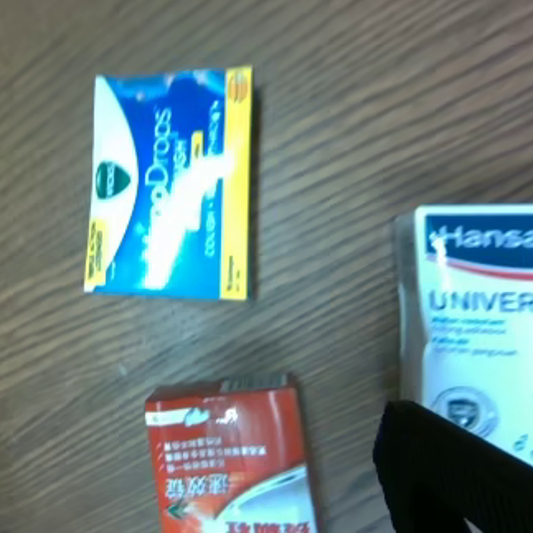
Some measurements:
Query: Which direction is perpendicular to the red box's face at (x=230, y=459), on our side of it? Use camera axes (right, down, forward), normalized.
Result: (-0.02, -0.03, -1.00)
